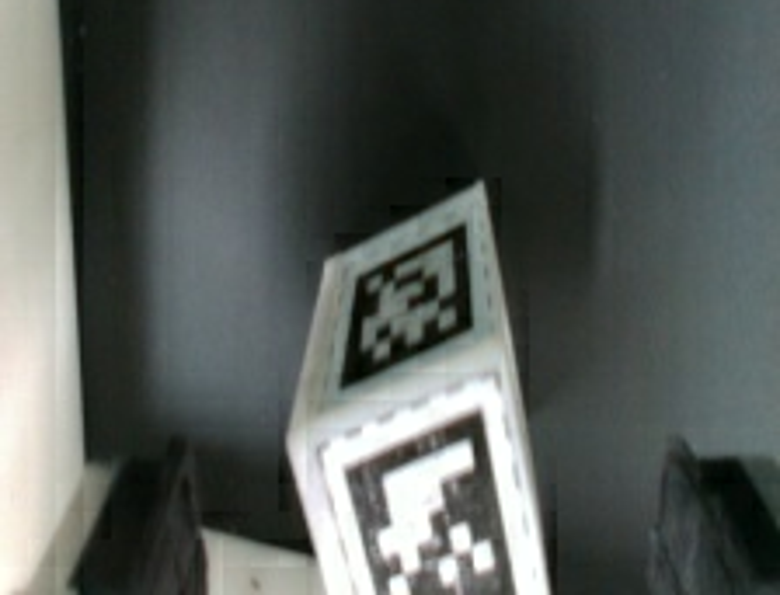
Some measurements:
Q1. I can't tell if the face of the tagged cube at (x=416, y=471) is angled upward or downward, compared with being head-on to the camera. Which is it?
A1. Downward.

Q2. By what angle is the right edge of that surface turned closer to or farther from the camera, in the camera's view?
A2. 3 degrees closer to the camera.

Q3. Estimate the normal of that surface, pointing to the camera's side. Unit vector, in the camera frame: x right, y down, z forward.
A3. [-0.08, 0.47, -0.88]

